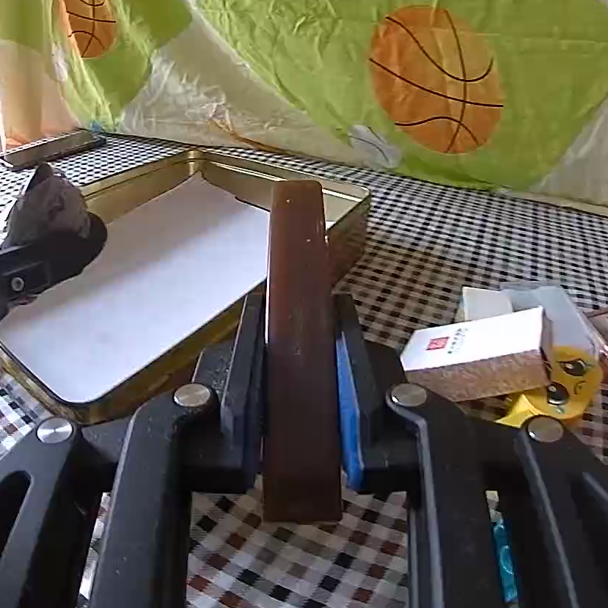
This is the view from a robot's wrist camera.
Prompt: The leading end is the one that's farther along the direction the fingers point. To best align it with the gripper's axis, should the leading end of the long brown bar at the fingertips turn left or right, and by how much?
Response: turn it right by 2°

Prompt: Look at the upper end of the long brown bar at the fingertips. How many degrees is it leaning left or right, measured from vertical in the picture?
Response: left by 2°

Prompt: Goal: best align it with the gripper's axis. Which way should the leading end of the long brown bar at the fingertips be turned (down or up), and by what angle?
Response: turn it down by 28°

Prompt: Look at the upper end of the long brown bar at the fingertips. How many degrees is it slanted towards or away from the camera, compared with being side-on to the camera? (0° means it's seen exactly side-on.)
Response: away by 32°

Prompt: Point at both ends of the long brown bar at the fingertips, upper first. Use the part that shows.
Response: column 293, row 180 and column 307, row 523

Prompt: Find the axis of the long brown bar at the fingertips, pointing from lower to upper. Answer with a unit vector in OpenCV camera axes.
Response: x=-0.04, y=-0.84, z=0.55

